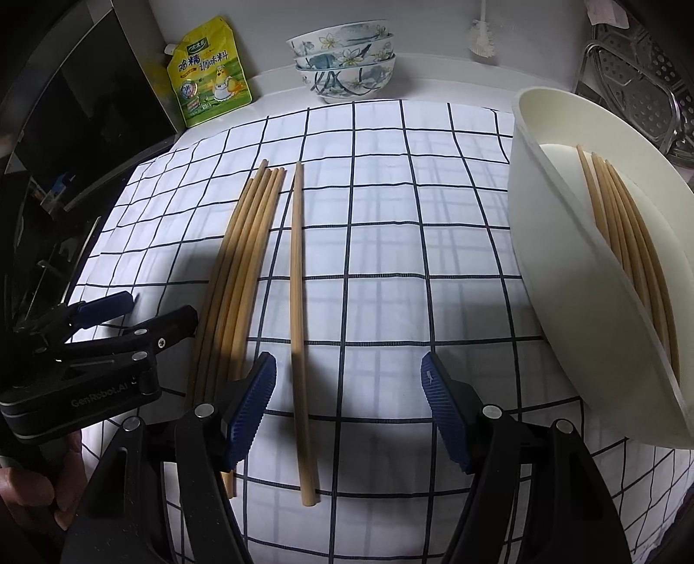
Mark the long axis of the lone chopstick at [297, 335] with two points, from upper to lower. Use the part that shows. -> [299, 162] and [310, 506]
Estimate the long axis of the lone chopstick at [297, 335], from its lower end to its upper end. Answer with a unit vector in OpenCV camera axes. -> [-0.09, -0.87, 0.48]
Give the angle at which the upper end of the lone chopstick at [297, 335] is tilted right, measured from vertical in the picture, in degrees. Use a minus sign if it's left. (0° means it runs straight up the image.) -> -2
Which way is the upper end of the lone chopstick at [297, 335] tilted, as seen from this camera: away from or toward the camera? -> away
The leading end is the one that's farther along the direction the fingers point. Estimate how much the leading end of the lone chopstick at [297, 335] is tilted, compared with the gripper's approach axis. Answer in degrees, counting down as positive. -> -49
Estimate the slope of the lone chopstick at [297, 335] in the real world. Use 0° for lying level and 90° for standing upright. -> 0 deg
